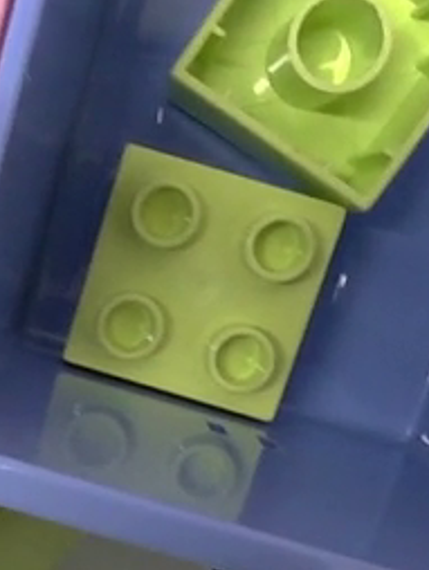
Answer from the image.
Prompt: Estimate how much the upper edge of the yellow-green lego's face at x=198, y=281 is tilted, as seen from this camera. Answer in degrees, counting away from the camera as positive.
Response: 0

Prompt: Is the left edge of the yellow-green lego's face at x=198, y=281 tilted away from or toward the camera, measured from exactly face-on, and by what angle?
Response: 5° toward the camera.

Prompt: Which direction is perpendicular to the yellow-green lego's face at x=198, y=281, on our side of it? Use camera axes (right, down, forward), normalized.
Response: (0.11, 0.01, -0.99)

